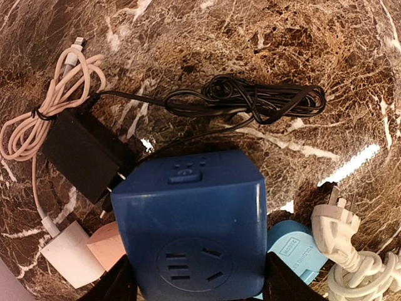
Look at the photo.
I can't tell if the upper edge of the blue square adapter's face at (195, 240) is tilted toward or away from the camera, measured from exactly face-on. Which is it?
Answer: toward the camera
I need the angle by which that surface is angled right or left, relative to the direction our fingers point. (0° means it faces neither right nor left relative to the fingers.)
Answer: 1° left
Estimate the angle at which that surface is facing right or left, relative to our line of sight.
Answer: 3° left
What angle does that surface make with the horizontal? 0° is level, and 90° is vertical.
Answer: 3°
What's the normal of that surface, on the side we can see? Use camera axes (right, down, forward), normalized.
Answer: (-0.01, 0.14, -0.99)
